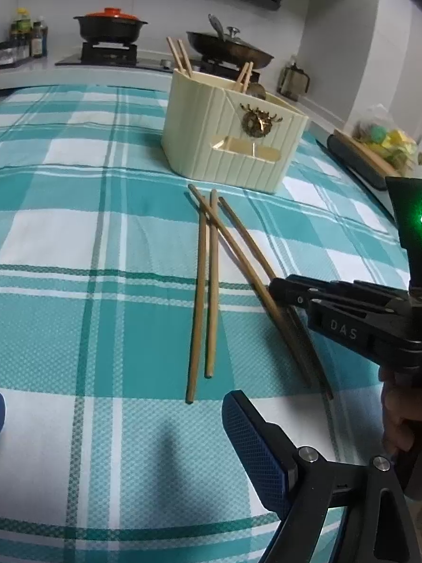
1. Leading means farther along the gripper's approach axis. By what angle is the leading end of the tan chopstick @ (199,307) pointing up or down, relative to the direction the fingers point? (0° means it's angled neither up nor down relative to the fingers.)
Up by 39 degrees
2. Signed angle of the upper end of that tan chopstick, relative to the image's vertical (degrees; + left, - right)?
-4
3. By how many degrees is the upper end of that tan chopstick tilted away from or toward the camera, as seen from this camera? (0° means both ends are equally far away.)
Away by 44 degrees
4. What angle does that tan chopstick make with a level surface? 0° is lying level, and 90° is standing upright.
0 degrees
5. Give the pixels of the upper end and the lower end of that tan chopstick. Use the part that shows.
(202,210) and (189,403)
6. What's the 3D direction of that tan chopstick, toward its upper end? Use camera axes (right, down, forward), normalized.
[0.02, -0.72, 0.69]
